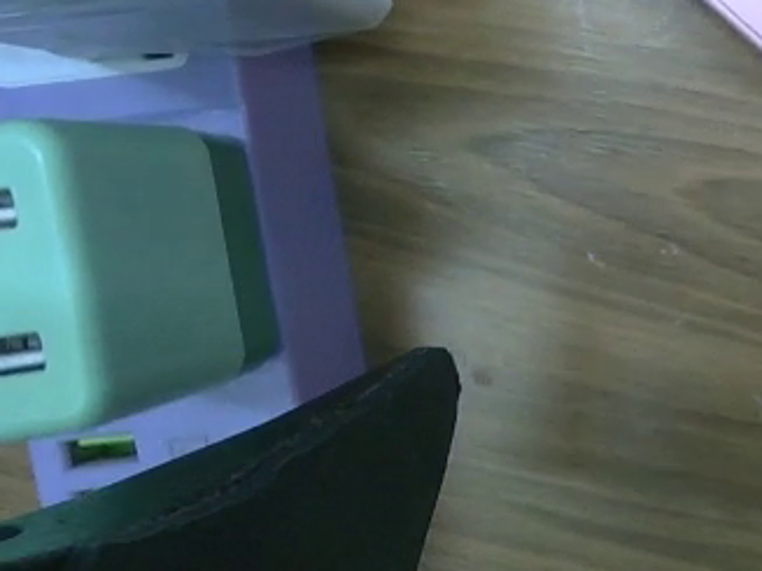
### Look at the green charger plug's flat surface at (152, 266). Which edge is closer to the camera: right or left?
left

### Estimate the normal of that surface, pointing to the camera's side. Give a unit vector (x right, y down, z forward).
[0.92, -0.11, -0.39]

